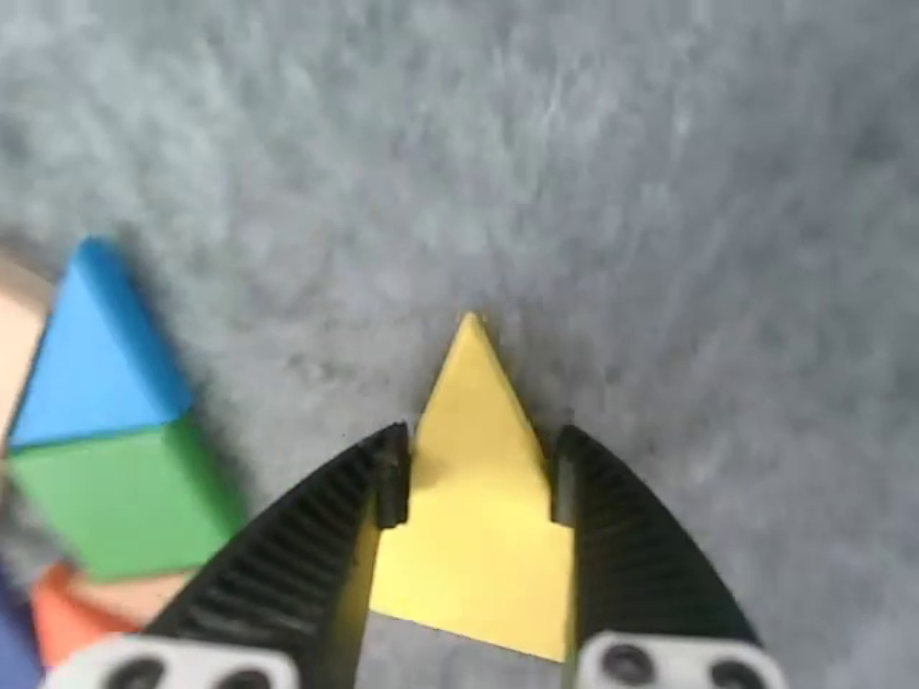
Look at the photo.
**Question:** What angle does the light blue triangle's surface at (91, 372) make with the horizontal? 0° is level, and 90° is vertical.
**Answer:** 1°

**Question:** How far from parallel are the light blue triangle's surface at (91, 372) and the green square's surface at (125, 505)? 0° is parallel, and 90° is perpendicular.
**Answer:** 1°

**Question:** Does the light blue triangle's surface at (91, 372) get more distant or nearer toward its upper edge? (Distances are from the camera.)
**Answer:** nearer

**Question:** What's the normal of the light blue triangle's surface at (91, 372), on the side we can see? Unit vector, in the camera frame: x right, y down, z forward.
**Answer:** (-0.06, 0.50, -0.87)

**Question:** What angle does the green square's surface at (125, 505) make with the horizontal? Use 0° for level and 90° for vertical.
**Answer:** 0°

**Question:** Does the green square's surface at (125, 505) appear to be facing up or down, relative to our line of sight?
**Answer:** down

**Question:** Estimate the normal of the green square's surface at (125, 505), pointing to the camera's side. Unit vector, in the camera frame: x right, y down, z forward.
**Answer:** (-0.05, 0.49, -0.87)

